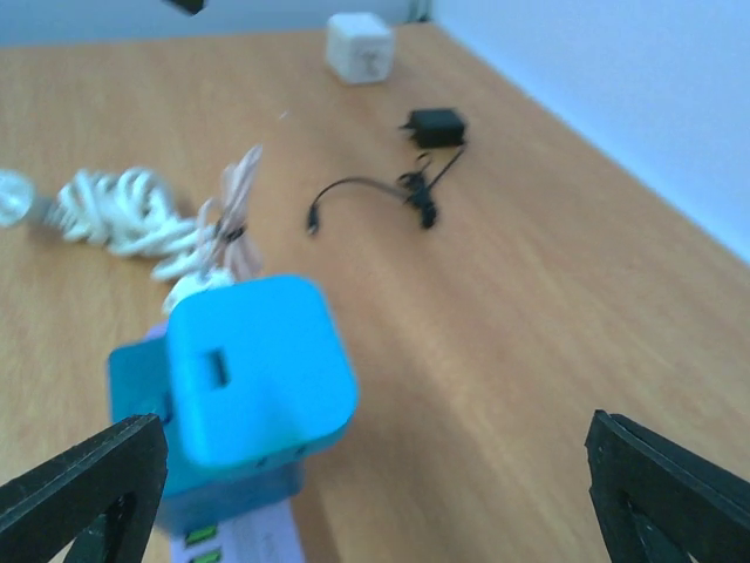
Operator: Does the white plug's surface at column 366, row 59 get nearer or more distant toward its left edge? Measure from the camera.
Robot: Nearer
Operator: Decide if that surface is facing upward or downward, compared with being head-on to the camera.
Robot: Down
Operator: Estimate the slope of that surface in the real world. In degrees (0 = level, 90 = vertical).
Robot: 89 degrees
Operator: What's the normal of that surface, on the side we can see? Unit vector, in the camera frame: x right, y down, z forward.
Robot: [0.39, 0.74, -0.56]
